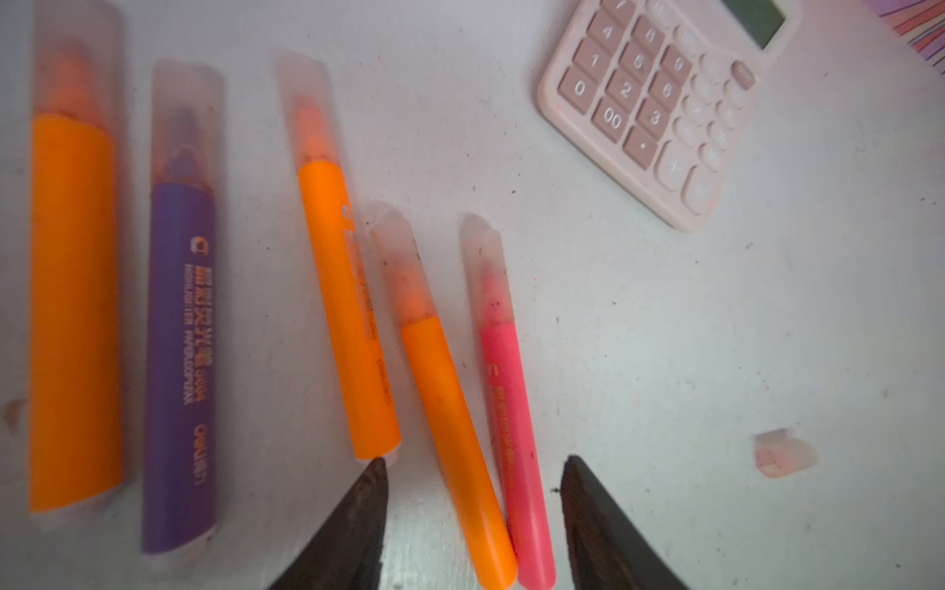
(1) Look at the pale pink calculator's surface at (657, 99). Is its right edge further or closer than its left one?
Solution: Further
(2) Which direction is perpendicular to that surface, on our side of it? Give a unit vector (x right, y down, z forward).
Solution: [0.30, 0.00, -0.95]
